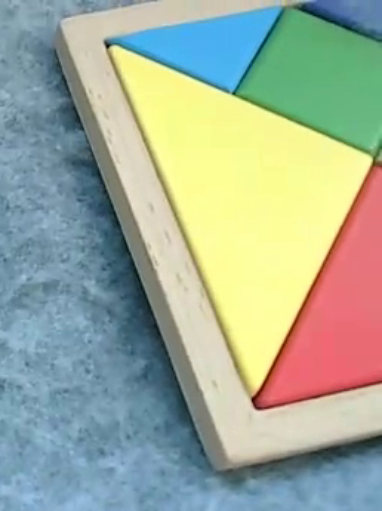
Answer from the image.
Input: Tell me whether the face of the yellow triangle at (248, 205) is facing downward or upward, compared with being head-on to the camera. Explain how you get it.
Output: Normal (right, down, forward): x=0.34, y=-0.40, z=-0.85
Result: upward
